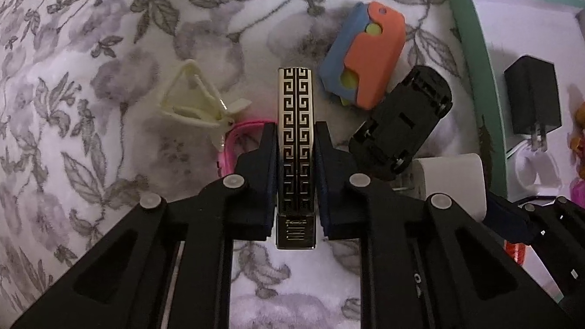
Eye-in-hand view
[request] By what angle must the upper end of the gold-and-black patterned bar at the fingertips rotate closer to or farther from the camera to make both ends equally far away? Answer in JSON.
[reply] {"turn": "farther", "degrees": 3}
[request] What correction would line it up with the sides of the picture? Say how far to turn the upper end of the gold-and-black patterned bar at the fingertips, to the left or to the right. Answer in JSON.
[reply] {"turn": "left", "degrees": 1}
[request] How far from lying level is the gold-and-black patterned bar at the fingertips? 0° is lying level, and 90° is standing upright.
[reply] 4 degrees
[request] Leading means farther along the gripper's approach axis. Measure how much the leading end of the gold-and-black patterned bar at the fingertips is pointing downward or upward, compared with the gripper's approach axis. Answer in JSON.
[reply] {"direction": "up", "degrees": 56}
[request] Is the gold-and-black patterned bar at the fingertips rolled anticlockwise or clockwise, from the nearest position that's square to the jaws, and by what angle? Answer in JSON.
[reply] {"direction": "clockwise", "degrees": 1}
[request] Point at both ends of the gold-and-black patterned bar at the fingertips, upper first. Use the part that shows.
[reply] <297, 67> and <295, 250>
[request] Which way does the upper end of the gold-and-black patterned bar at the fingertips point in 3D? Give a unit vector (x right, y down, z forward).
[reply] [0.01, -1.00, -0.06]
